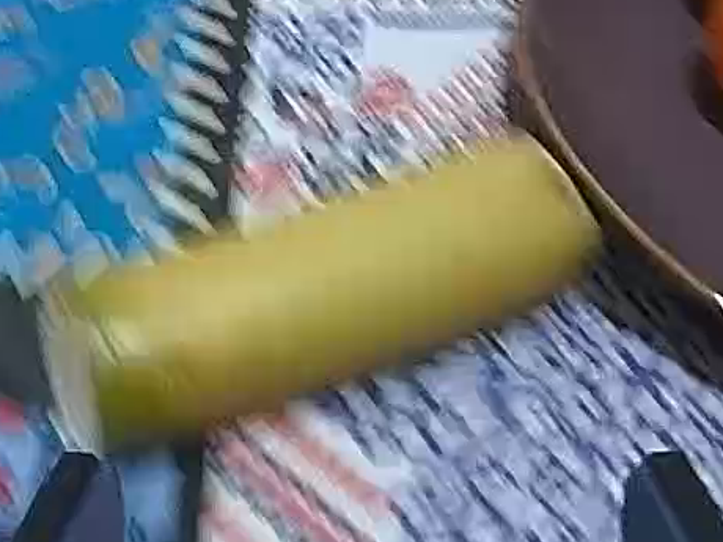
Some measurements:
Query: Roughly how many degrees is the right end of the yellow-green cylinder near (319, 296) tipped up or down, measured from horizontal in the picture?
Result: 21° up
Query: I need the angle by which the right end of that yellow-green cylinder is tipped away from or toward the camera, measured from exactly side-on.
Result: 16° away
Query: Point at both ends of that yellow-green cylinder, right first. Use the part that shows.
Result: (584, 194) and (54, 394)
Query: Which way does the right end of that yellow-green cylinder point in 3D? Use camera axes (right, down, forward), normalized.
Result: (0.89, -0.34, 0.29)
